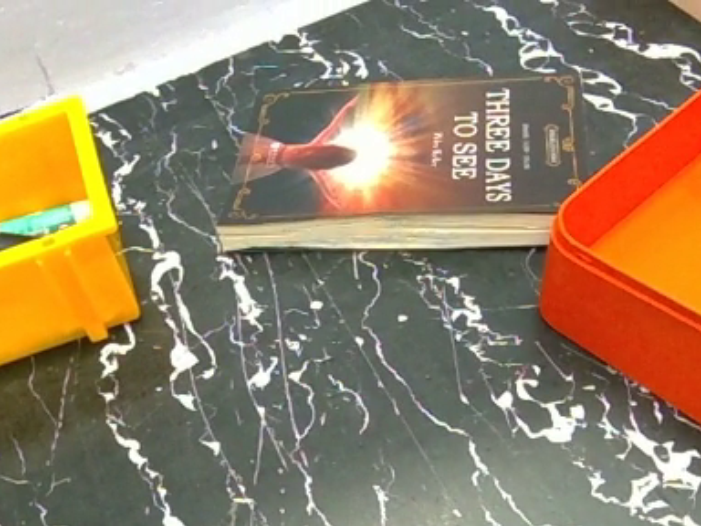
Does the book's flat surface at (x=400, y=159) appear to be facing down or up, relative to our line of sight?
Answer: up
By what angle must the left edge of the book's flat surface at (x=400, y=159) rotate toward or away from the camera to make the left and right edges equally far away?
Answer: turn it toward the camera by 5 degrees
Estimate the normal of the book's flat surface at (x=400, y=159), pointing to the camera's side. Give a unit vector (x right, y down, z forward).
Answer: [-0.08, -0.74, -0.66]
